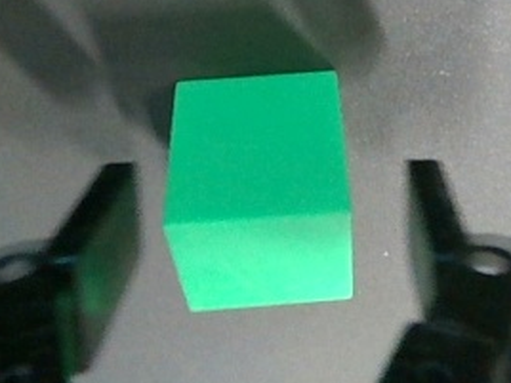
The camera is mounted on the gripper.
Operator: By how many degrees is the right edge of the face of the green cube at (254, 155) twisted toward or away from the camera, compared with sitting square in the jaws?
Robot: toward the camera by 1 degree
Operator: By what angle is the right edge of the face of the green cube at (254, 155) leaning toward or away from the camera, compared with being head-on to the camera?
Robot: toward the camera by 7 degrees
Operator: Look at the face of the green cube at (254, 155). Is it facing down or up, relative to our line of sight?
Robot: up
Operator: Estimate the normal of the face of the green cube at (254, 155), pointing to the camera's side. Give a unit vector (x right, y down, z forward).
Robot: (-0.10, -0.47, -0.88)
